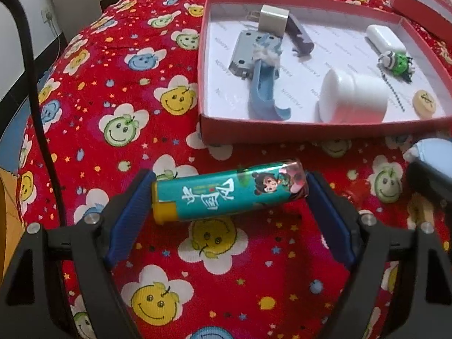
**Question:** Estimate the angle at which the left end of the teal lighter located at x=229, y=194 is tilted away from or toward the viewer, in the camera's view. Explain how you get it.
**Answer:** Ends: left x=151, y=204; right x=306, y=176
Axis, right to left (right, down, forward): (-0.98, 0.17, -0.07)
Result: toward by 4 degrees

